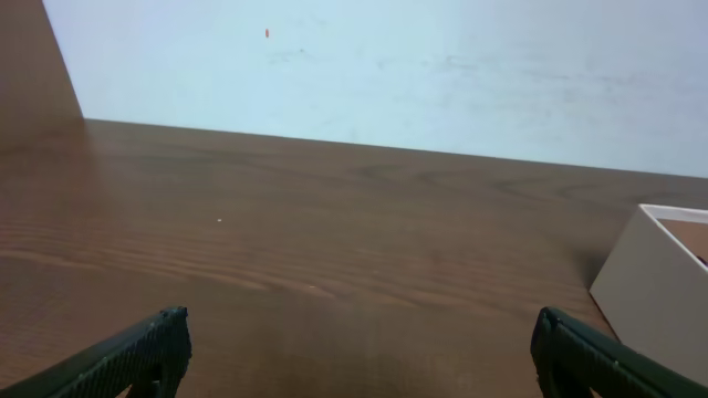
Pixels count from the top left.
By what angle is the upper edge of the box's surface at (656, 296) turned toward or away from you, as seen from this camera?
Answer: Away by 1 degree.
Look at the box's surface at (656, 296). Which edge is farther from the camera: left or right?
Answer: Left.
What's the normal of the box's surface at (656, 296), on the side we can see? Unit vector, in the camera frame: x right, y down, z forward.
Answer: [-1.00, -0.07, 0.07]
